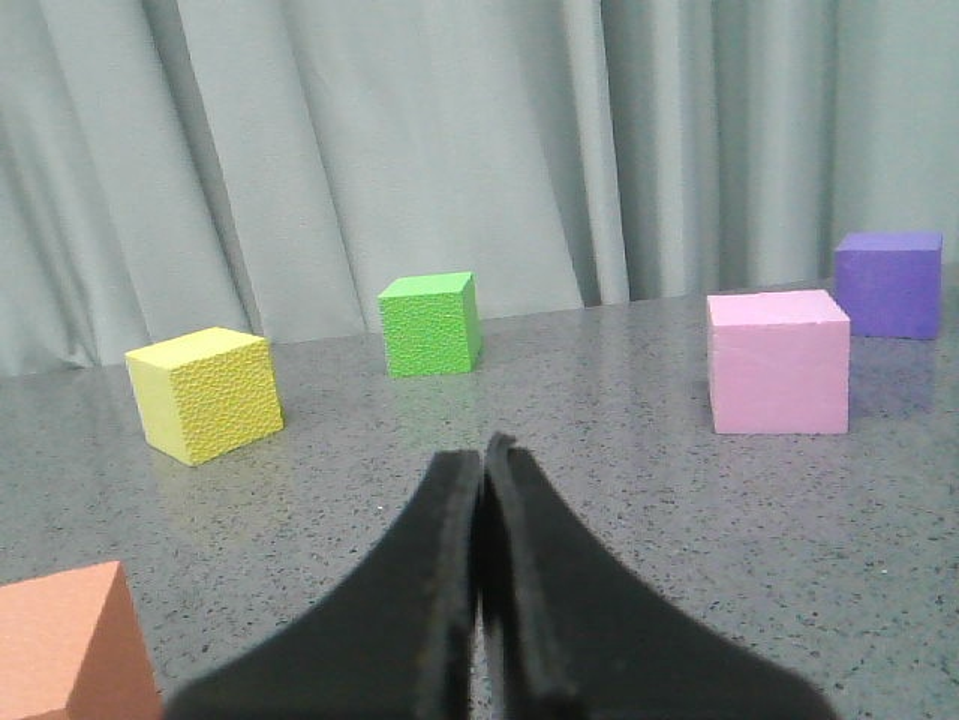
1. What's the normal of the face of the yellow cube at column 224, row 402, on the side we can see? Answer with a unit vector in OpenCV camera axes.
[0.71, 0.14, -0.69]
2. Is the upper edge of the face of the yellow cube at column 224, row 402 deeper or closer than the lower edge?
closer
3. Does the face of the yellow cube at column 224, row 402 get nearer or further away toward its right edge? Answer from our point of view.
further away
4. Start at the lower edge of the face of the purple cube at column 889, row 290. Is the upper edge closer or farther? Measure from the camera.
closer
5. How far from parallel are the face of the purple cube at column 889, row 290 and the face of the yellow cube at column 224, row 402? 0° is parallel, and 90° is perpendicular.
79°
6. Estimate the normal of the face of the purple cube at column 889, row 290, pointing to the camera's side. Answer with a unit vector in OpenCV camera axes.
[-0.55, 0.32, -0.77]
